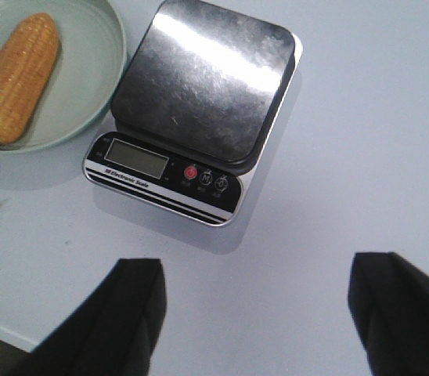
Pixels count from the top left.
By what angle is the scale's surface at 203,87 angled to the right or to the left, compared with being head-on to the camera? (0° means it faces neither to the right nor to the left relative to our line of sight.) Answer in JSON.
{"direction": "left", "degrees": 7}
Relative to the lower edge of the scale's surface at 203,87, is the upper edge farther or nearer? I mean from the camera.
Farther.
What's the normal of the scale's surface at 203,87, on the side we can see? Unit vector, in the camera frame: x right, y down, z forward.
(-0.09, -0.25, -0.96)
